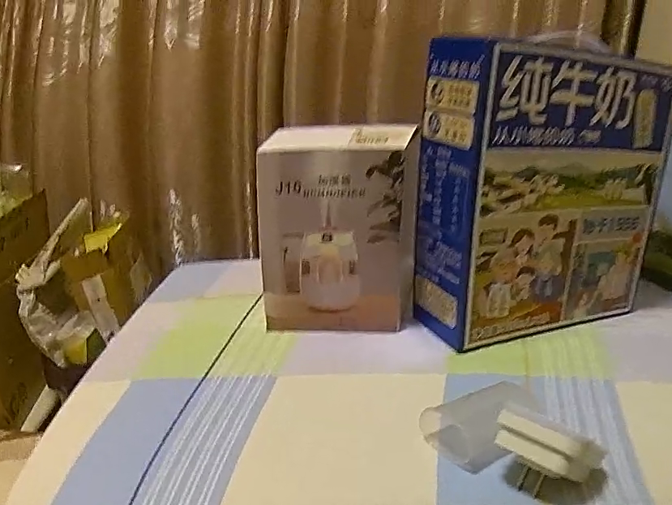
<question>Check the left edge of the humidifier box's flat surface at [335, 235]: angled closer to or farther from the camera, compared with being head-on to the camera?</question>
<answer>farther</answer>
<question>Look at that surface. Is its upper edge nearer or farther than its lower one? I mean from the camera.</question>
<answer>nearer</answer>
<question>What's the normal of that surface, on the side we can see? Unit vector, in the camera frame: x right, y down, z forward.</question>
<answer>x=-0.20, y=0.33, z=-0.92</answer>
